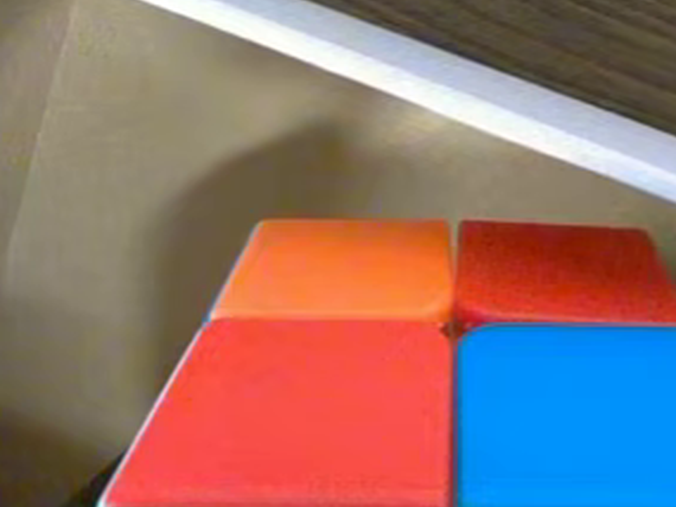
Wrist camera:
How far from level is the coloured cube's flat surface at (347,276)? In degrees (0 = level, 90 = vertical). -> 75°
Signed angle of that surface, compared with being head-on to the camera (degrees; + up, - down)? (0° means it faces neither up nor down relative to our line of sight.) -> 59
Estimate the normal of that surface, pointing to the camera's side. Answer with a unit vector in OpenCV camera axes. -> (-0.05, -0.87, -0.48)
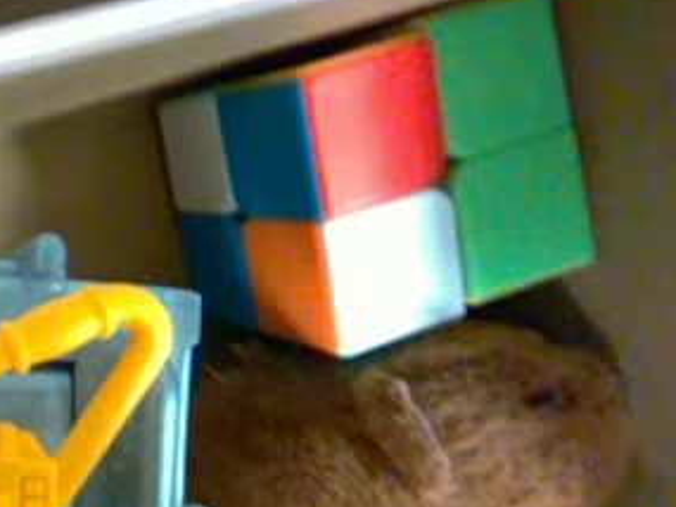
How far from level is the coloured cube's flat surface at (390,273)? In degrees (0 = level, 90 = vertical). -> 3°
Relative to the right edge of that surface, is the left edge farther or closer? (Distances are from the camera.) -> closer
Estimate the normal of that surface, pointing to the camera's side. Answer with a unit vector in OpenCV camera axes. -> (0.56, 0.07, -0.83)
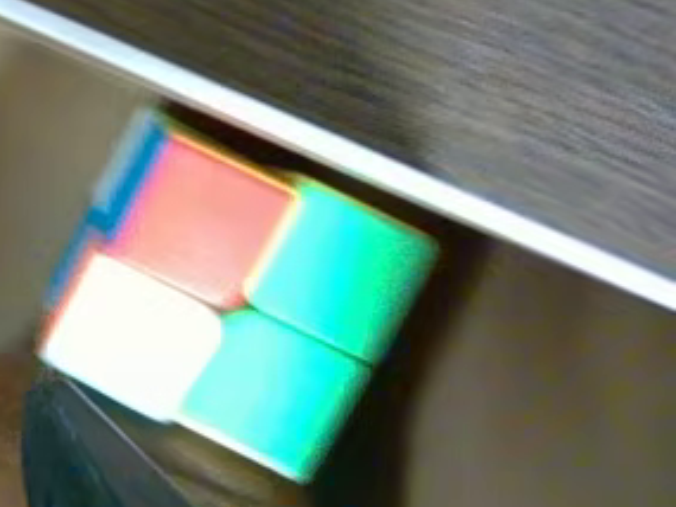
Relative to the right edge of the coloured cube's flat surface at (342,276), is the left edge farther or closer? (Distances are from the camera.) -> closer
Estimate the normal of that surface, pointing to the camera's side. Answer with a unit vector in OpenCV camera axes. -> (0.39, 0.24, -0.89)
